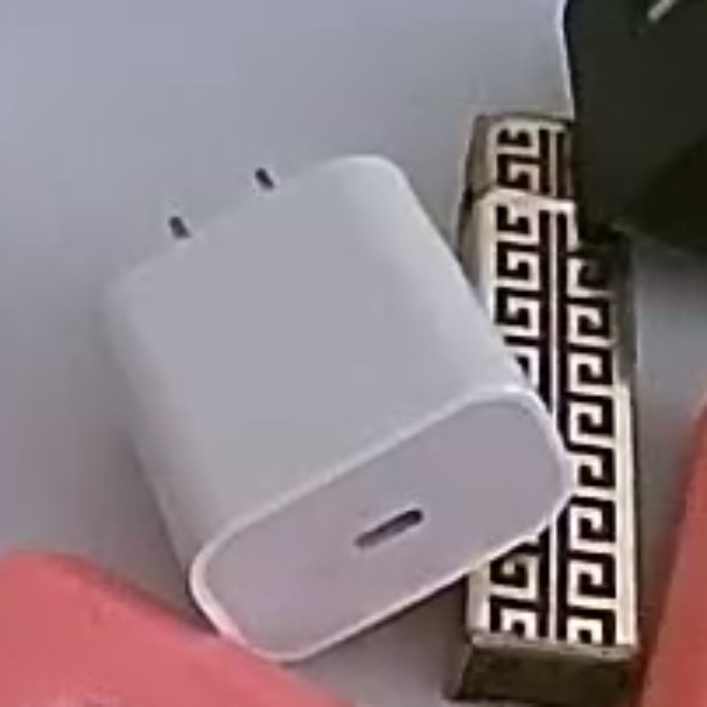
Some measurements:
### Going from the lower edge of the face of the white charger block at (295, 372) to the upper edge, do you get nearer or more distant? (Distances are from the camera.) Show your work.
Normal (right, down, forward): (-0.28, -0.56, -0.78)
Result: More distant.

